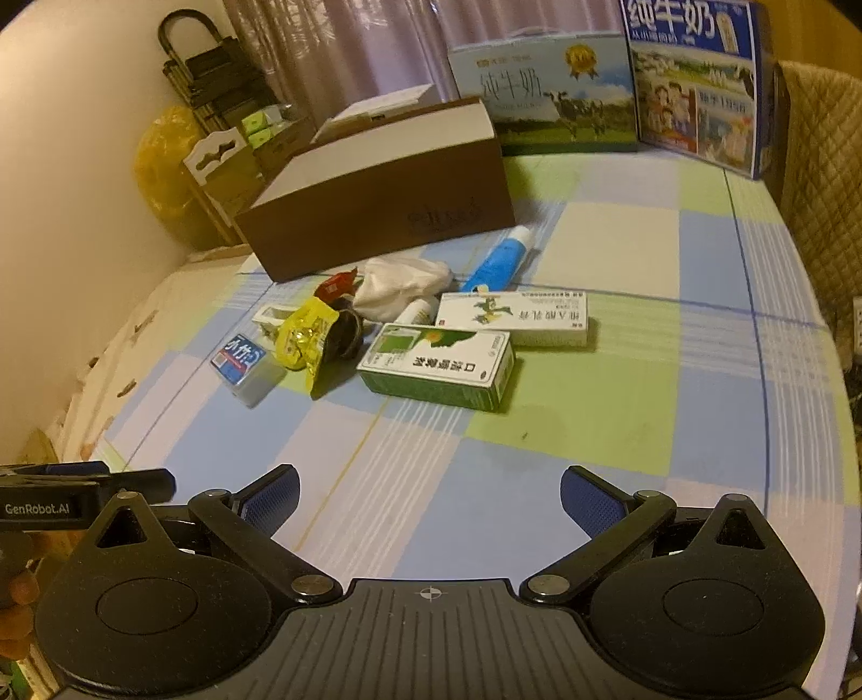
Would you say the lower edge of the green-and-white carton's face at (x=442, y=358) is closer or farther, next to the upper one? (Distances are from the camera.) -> Closer.
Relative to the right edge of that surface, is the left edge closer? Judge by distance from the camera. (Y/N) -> N
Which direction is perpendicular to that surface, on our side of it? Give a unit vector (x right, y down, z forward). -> [-0.27, -0.68, -0.68]
